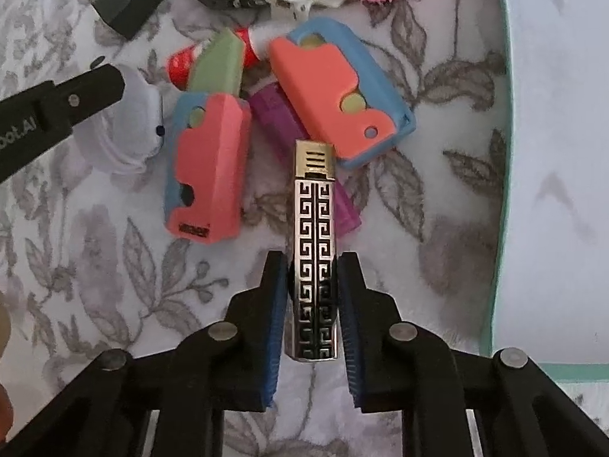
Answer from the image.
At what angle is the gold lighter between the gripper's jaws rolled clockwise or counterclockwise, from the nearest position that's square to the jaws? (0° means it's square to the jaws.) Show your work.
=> Ends: upper [314, 140]; lower [311, 361]
Axis, lower to upper (right, down, forward): (0.02, -0.99, 0.14)
Fingers: (0.01, -0.42, 0.91)
Result: Clockwise by 1 deg
